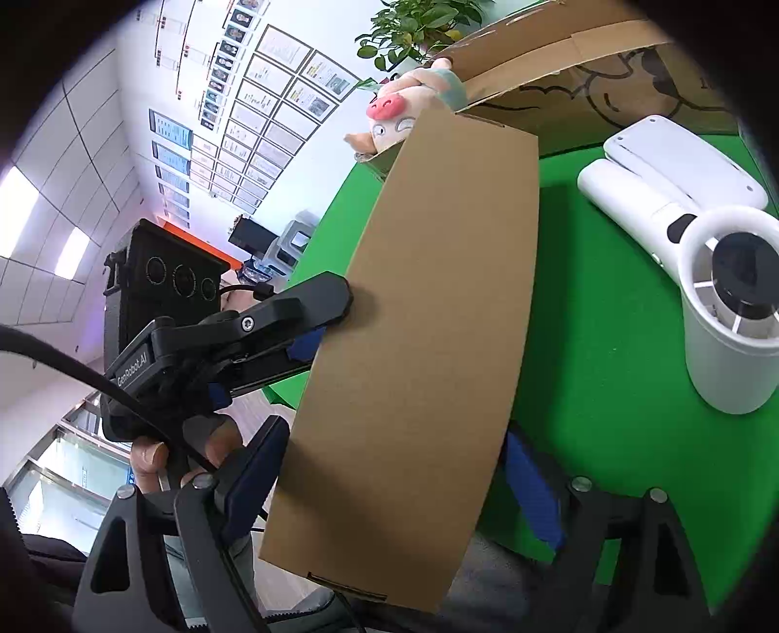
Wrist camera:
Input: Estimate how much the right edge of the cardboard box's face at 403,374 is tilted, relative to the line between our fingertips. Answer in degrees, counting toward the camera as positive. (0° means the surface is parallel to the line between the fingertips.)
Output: 2
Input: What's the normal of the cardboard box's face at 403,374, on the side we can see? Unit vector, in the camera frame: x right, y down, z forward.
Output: (-0.04, -0.32, -0.95)
